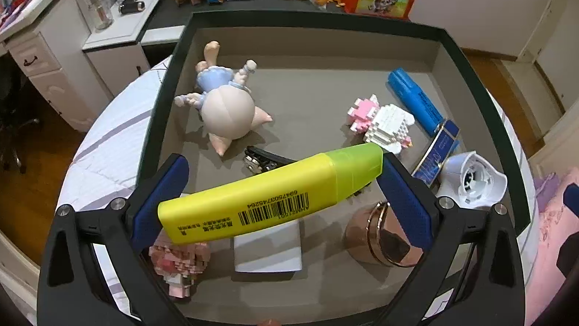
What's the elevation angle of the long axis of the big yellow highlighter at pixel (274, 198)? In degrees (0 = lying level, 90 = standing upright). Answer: 1 degree.
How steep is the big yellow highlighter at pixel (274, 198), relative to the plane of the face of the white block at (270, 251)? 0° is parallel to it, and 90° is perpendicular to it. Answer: 1 degree.
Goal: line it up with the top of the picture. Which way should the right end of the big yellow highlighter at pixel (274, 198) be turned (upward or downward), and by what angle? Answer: Turn it 19 degrees down.
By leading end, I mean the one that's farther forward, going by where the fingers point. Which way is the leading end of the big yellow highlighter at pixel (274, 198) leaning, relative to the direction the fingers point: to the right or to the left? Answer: Right.
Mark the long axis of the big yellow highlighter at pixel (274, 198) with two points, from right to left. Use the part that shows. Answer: (383, 151) and (161, 227)
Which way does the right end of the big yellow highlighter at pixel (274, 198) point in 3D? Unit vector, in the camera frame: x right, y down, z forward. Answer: (0.92, -0.33, 0.19)
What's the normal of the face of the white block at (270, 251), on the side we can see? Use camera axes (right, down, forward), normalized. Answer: (0.09, -0.33, -0.94)
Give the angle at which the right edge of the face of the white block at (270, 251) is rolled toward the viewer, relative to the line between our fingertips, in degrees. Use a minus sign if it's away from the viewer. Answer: -2
